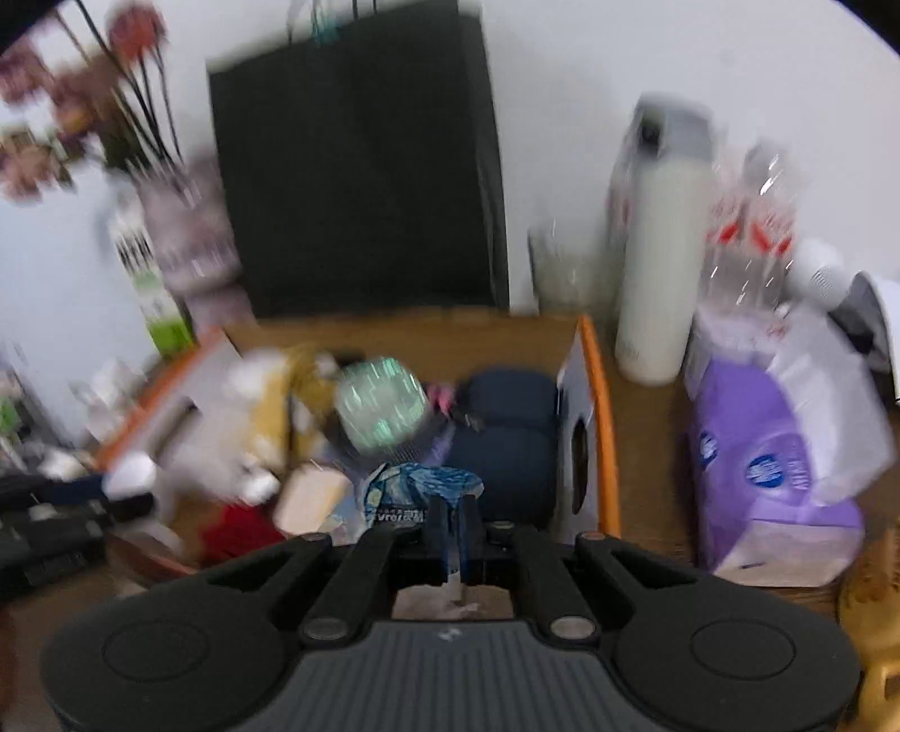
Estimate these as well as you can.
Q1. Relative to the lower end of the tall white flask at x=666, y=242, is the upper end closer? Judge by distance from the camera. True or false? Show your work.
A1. Ends: upper x=671, y=99; lower x=644, y=384
Axis, lower to upper (right, down, forward): x=-0.13, y=-0.79, z=-0.59
Result: True.

